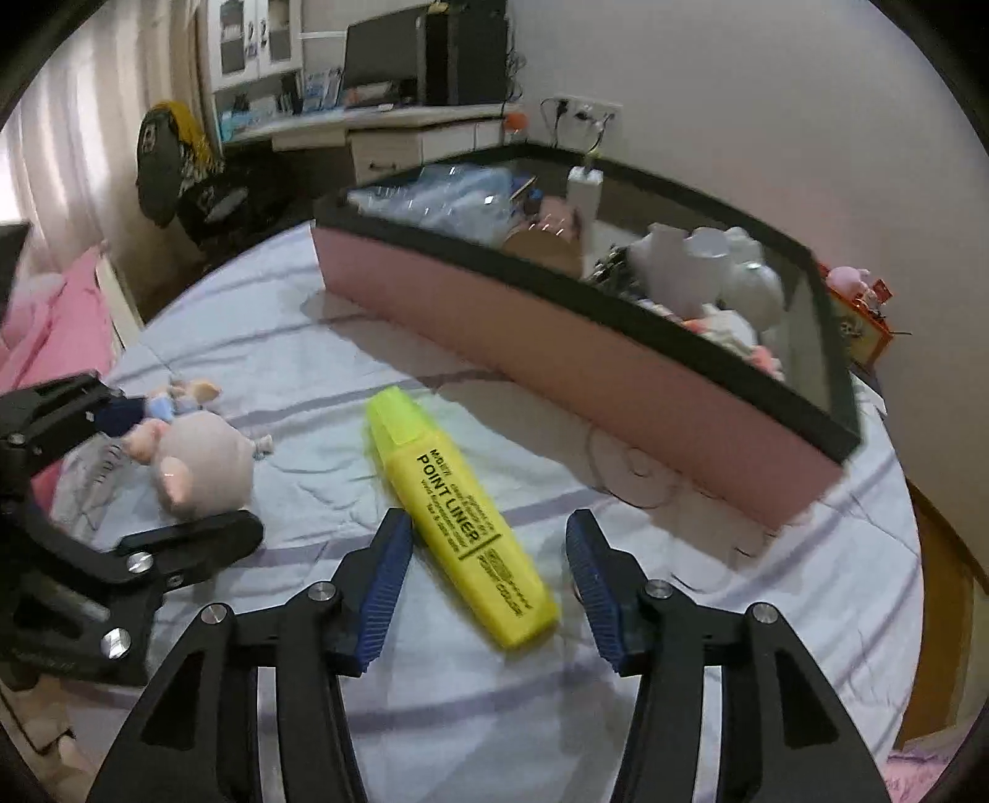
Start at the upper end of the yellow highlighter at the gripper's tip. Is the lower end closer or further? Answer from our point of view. closer
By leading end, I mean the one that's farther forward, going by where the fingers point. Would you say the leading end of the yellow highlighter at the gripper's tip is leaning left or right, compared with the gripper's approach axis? left
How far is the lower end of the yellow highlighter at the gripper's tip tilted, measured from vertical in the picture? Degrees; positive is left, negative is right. -32
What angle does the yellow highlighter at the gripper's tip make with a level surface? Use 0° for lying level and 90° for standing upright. 4°
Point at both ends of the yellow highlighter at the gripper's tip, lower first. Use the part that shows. (534, 636) and (381, 391)
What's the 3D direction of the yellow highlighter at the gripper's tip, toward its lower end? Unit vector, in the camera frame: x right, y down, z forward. (0.54, 0.70, -0.46)
